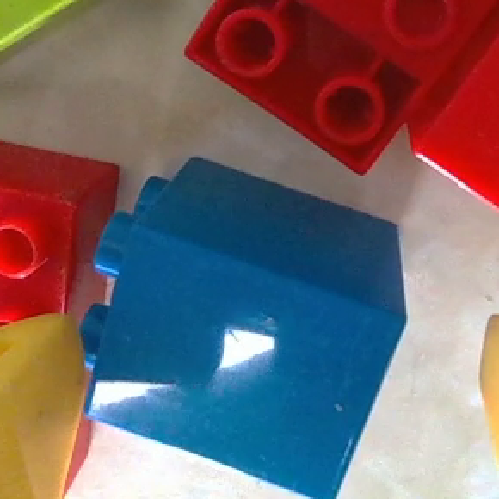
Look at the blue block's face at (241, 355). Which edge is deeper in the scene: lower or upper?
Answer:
lower
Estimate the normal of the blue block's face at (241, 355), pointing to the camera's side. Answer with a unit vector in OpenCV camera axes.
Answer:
[-0.15, 0.39, -0.91]
